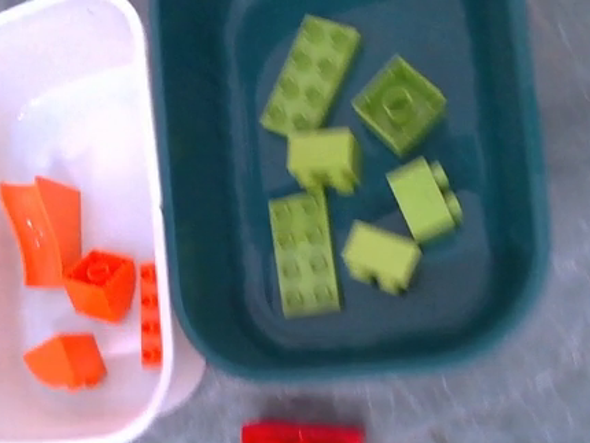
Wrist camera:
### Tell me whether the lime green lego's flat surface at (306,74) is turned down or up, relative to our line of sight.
Up

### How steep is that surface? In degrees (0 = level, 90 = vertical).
2°

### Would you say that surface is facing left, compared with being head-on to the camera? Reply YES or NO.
YES

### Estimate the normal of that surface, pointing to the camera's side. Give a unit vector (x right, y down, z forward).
(-0.32, -0.19, -0.93)

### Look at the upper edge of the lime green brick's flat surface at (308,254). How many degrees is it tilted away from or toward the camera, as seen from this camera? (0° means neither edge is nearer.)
8° away from the camera

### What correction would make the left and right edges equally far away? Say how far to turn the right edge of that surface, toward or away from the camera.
Turn it 18° away from the camera

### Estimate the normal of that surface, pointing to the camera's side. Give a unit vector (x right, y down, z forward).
(-0.33, -0.18, -0.93)

